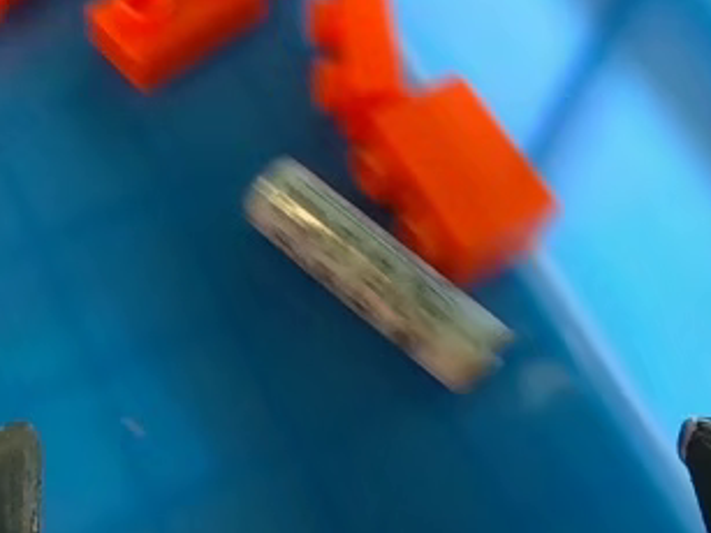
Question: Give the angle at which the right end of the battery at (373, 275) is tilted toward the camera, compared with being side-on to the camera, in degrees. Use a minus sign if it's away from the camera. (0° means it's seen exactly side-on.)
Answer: 13

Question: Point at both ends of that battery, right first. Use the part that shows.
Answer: (490, 374) and (257, 177)

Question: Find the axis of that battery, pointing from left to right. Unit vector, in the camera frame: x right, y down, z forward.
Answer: x=0.74, y=0.63, z=-0.24

